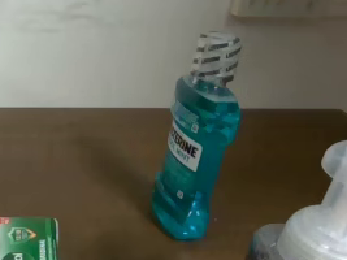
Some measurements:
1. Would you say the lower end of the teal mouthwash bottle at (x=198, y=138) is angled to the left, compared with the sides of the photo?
yes
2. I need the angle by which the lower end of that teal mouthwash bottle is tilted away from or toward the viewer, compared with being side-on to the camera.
22 deg away from the viewer
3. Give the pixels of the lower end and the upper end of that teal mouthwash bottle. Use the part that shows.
(x=174, y=238) and (x=223, y=33)
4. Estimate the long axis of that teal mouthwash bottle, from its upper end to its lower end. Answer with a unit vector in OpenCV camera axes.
(-0.18, 0.92, 0.35)
